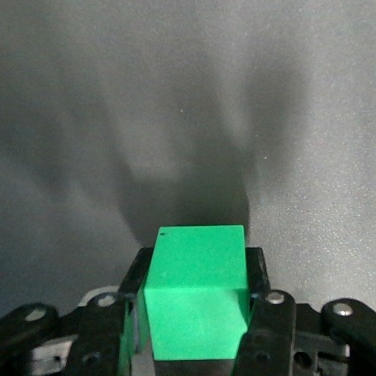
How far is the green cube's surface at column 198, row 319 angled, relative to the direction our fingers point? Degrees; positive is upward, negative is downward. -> -12
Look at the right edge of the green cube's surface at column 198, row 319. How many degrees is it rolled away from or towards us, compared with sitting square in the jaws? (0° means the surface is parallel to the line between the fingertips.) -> towards by 1 degree
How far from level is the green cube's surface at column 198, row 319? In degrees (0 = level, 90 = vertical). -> 3 degrees
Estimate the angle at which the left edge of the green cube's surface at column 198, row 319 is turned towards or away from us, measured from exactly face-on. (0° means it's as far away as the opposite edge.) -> away by 6 degrees
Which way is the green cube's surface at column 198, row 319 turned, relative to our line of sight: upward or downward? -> down
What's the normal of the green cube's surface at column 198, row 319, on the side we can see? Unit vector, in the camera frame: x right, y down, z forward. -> x=-0.11, y=0.41, z=-0.90
